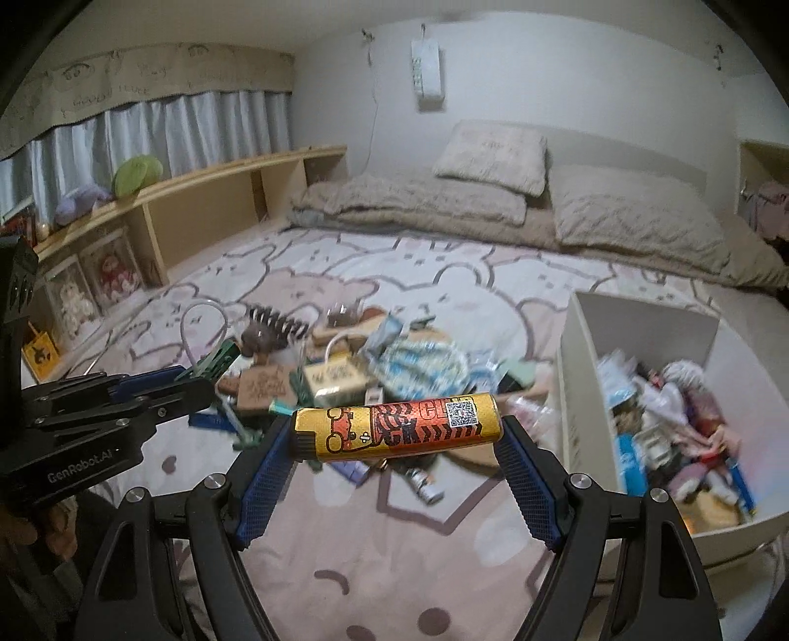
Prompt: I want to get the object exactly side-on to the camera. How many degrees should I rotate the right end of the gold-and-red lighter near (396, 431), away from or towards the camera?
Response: Turn it towards the camera by 1°

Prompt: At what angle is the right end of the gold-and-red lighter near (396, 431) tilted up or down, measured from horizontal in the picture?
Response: Up by 7°

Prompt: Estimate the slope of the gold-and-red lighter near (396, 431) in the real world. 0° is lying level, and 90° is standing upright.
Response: 1°

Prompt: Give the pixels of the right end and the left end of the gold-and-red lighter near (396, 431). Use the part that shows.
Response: (500, 414) and (290, 440)

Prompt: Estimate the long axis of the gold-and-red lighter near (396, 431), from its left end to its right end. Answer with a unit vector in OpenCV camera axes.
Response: (0.99, -0.11, 0.05)

